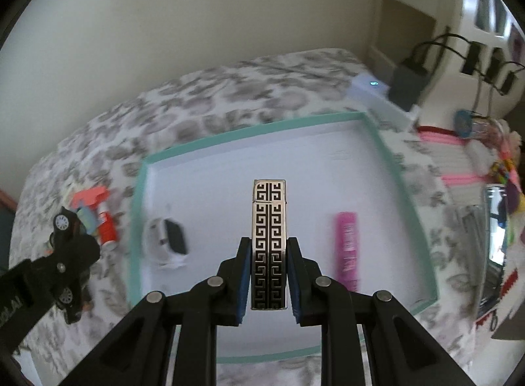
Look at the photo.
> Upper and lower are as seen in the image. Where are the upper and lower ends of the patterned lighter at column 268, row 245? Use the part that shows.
column 267, row 179 and column 269, row 310
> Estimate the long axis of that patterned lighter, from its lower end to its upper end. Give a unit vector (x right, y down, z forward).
x=-0.01, y=-0.93, z=0.36
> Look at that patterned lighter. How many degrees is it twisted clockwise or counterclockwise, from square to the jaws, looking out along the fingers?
Counterclockwise by 1 degree
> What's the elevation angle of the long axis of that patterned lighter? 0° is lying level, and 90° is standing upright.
5 degrees
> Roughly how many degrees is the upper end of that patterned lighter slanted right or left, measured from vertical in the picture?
Left by 1 degree
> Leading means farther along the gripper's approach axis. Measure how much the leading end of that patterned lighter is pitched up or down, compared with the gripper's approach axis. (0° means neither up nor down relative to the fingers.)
Up by 53 degrees
